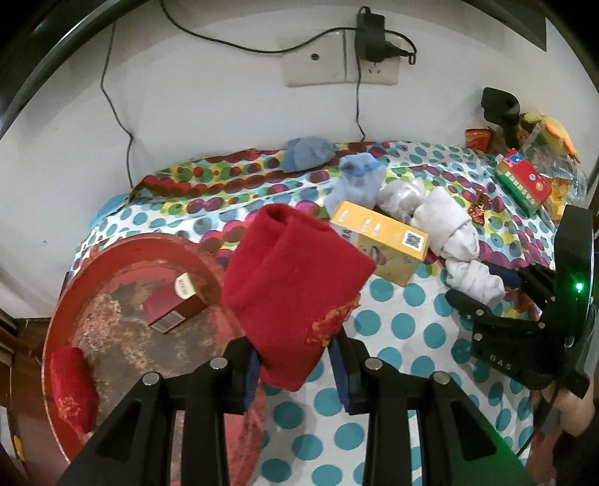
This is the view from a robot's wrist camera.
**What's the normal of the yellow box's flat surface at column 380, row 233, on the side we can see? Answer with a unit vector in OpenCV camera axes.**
x=-0.09, y=-0.57, z=-0.82

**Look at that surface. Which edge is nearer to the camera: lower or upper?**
lower

